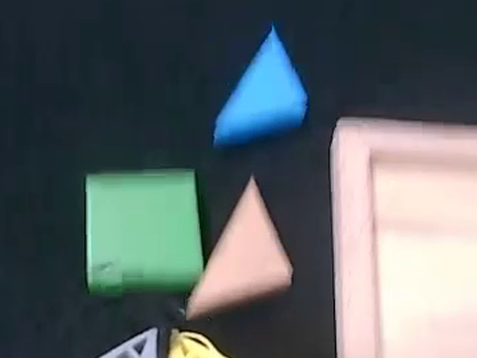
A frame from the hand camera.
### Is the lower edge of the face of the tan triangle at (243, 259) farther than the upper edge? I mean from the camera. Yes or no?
no

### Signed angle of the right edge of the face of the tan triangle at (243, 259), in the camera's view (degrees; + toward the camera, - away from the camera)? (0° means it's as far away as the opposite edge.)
-3

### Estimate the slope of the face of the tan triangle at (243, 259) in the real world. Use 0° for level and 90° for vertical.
2 degrees

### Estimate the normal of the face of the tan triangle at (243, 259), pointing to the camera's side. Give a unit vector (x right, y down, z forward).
x=0.05, y=-0.51, z=-0.86

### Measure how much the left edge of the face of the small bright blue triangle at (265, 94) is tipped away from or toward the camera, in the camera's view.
5 degrees toward

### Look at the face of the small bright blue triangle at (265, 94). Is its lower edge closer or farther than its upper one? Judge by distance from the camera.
closer

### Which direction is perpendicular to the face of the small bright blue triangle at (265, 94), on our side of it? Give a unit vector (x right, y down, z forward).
x=0.03, y=-0.47, z=-0.88

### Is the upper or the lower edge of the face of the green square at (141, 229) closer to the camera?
lower

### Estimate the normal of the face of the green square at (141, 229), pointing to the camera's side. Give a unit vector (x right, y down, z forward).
x=0.10, y=-0.51, z=-0.86

